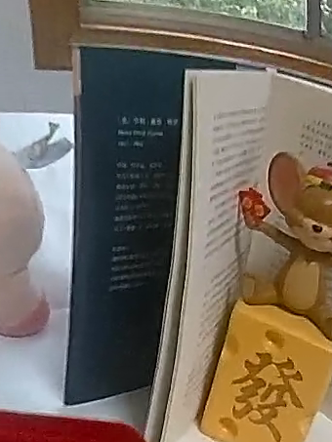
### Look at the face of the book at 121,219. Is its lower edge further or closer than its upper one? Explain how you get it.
Normal (right, down, forward): (0.51, 0.35, -0.78)
Result: further

